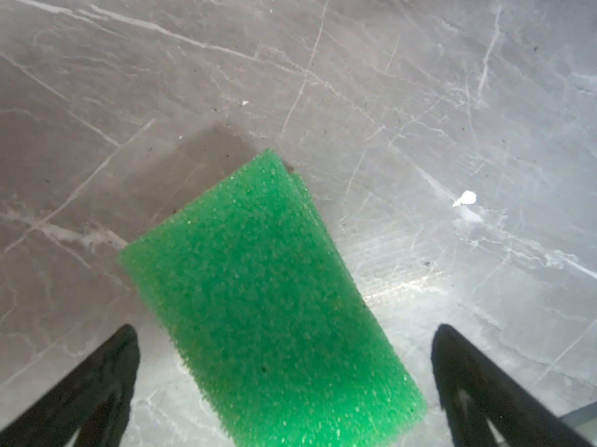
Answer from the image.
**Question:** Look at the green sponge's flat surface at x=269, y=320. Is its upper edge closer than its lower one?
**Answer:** yes

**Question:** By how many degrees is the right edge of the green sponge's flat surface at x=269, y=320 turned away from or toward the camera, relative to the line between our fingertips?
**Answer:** 5 degrees away from the camera

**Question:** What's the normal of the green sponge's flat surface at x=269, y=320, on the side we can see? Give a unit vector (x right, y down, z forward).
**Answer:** [0.13, 0.09, -0.99]

